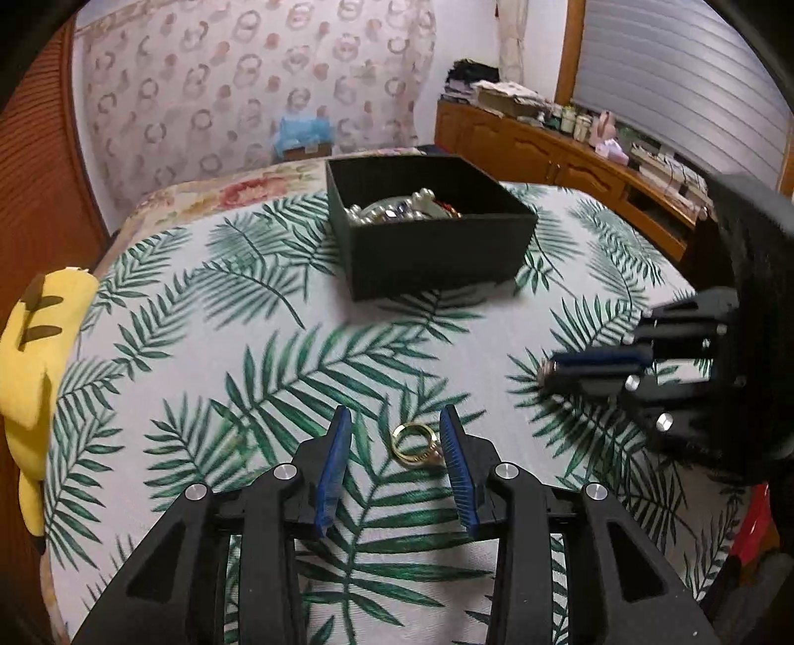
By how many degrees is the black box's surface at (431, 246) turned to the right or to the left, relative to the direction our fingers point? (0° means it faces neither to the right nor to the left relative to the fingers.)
right by 20°
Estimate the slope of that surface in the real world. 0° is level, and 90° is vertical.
89°
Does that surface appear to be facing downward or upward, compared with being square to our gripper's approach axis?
down
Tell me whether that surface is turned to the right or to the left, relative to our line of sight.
right
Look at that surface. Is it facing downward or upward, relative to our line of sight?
down
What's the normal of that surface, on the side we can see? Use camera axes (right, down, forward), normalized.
(0.29, 0.73, -0.62)
